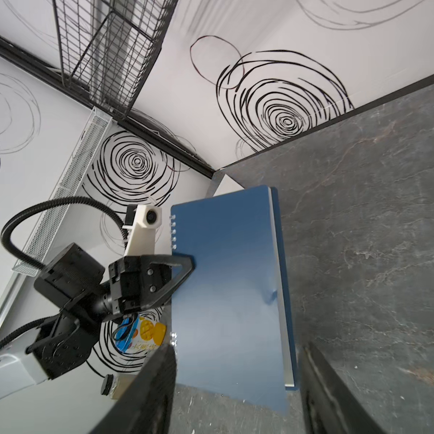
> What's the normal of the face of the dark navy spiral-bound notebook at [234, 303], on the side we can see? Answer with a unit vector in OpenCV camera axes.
x=-0.54, y=-0.11, z=-0.83
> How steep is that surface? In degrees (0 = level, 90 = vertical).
34°
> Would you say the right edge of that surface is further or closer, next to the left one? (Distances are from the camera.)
Closer
